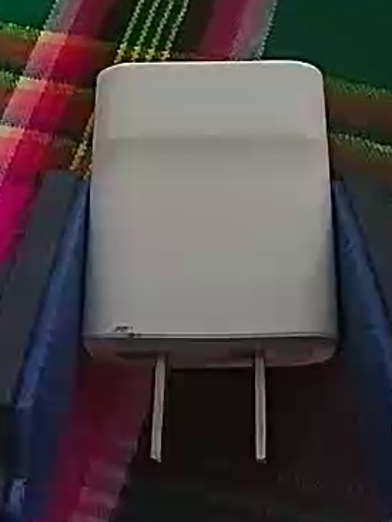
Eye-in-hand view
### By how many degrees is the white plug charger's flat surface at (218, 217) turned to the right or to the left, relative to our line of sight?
1 deg to the left

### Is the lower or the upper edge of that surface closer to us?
the lower edge

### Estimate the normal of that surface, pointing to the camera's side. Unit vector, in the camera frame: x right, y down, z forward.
(-0.05, -0.29, -0.96)

